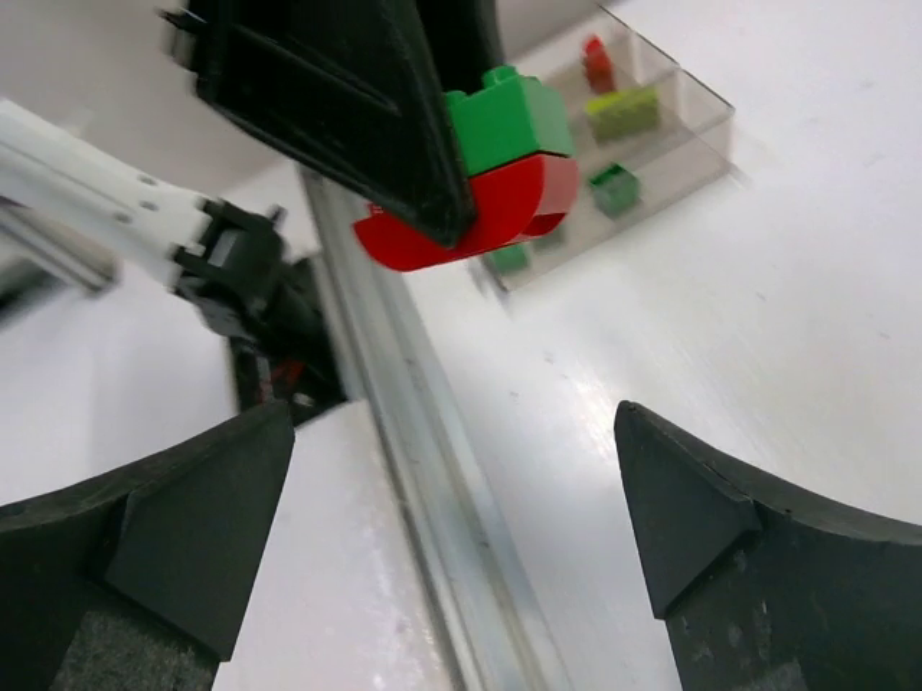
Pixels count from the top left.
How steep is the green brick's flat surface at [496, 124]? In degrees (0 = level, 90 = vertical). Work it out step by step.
Normal (right, down, forward): (-0.39, 0.21, -0.90)
Up: (-0.36, -0.51, -0.79)
Result: 43 deg
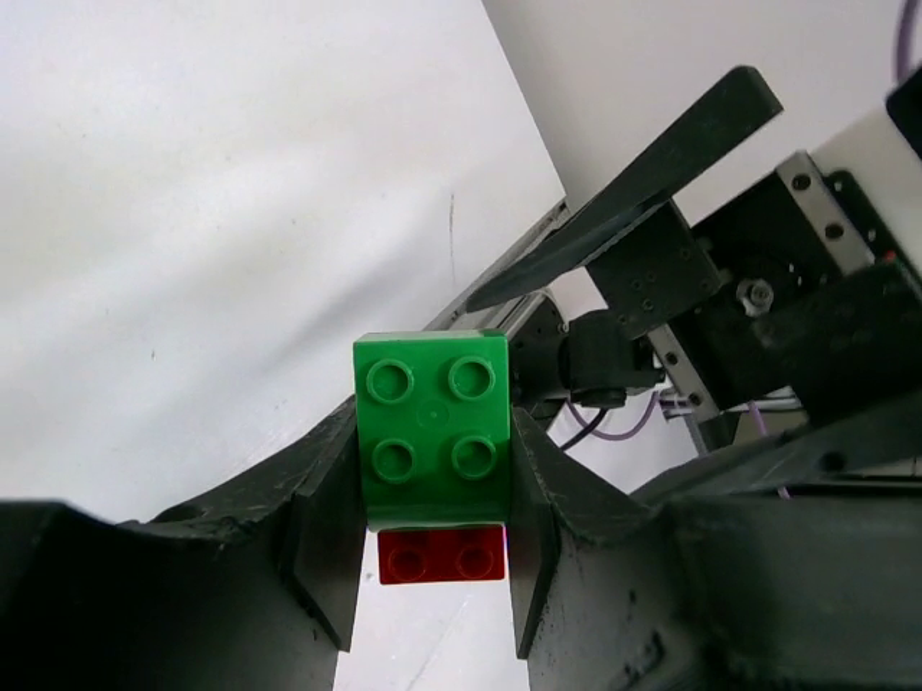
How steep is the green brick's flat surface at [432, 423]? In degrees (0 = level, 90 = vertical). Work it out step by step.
Normal (right, down, forward): (0.01, 0.07, -1.00)
Up: (0.73, -0.14, -0.67)
Result: 48 deg
